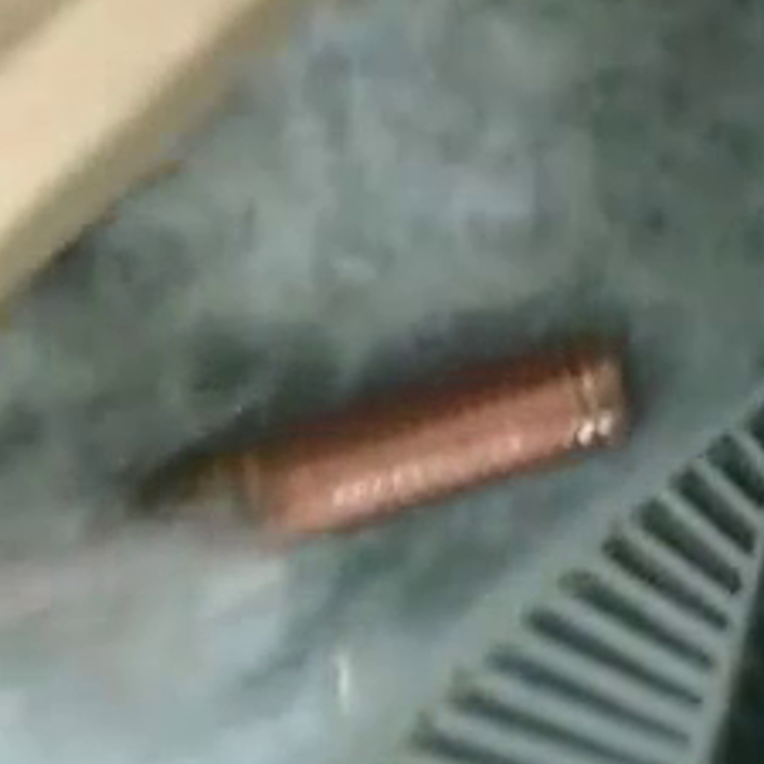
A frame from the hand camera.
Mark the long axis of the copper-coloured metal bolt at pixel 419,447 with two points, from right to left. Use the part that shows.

627,383 and 188,518

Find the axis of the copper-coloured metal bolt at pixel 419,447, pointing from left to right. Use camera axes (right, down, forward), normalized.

[0.88, -0.27, -0.40]

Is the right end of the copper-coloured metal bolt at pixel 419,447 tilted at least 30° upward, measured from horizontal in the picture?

Nope

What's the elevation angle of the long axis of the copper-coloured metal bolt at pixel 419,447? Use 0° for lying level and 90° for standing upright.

0°

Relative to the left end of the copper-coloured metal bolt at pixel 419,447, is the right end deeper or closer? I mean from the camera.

Closer

